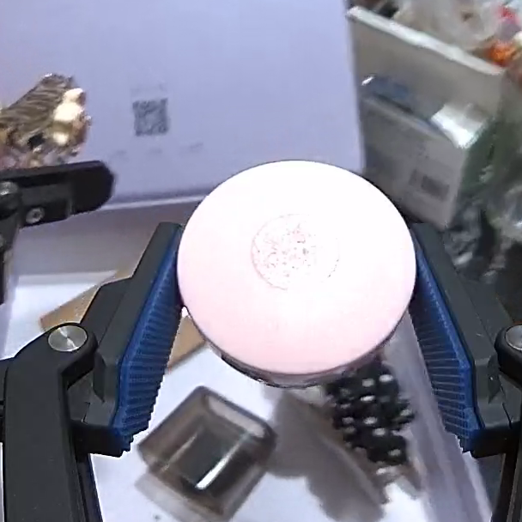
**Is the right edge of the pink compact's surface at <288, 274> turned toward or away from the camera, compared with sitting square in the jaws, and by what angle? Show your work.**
Normal (right, down, forward): x=-0.08, y=-0.35, z=-0.93
Line between the fingertips: x=1.00, y=0.01, z=-0.06
Result: Toward the camera by 1°.

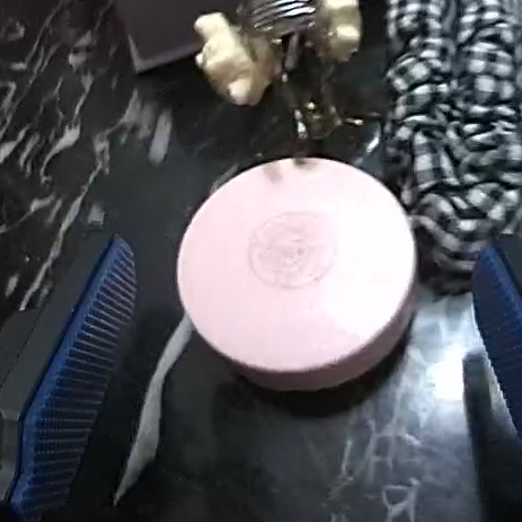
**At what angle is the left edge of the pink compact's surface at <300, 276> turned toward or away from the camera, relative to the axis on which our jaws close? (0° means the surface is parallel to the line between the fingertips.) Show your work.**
Normal (right, down, forward): x=-0.21, y=-0.42, z=-0.88
Line between the fingertips: x=1.00, y=0.01, z=-0.06
Result: Away from the camera by 10°.

